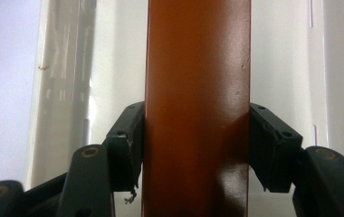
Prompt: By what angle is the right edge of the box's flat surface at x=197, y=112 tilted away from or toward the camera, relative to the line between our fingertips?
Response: Away by 3 deg.

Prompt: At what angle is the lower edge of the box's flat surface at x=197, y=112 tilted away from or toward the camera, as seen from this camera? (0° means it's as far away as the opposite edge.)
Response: 0 deg.

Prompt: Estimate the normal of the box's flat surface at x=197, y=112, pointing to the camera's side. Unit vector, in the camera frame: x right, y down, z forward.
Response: x=0.05, y=-0.03, z=-1.00

